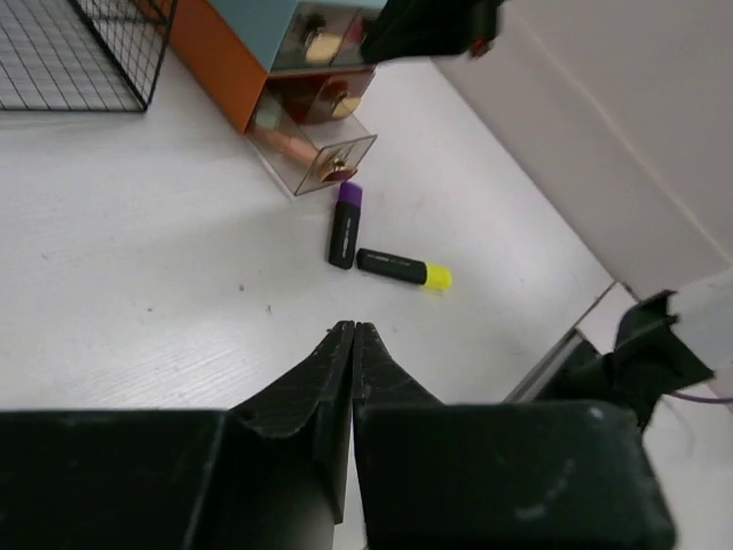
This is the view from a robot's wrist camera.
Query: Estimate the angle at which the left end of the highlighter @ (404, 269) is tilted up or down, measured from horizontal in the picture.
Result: up by 14 degrees
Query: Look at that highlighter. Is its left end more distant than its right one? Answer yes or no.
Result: no
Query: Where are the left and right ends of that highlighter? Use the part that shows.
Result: (356, 257) and (452, 281)
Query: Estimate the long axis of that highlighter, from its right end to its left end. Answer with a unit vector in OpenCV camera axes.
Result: [-0.91, -0.21, -0.36]
